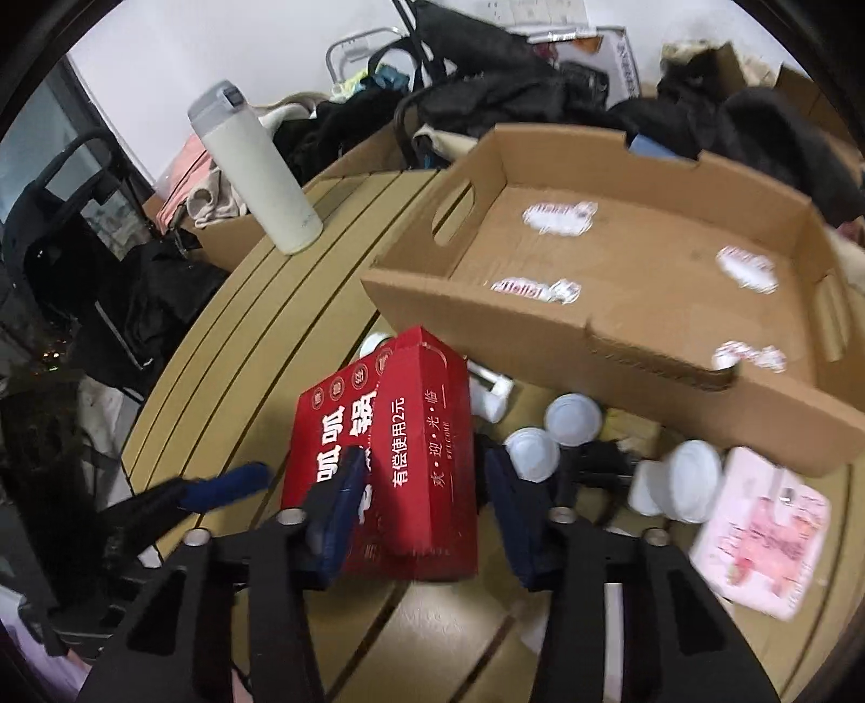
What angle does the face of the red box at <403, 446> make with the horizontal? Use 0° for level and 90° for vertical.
25°.

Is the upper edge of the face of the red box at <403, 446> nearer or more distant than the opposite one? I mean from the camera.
More distant.

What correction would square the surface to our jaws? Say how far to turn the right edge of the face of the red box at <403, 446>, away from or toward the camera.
Turn it away from the camera by 43°.

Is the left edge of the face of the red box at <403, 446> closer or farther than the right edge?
Farther.

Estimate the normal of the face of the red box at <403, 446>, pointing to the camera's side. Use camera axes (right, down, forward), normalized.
(-0.68, -0.43, -0.60)

